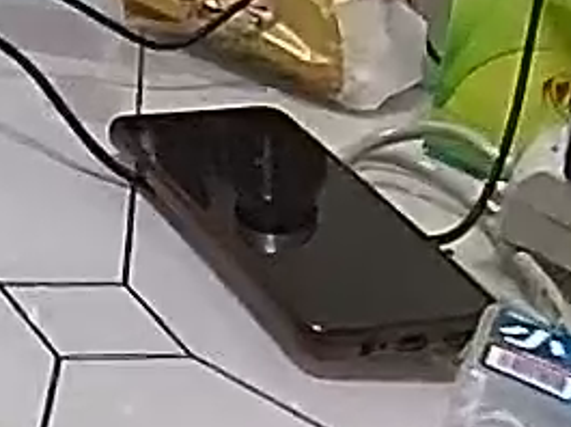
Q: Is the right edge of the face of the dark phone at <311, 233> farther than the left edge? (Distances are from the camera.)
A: yes
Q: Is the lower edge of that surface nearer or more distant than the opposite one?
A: nearer
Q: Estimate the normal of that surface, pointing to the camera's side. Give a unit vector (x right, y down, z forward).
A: [0.16, -0.91, -0.38]
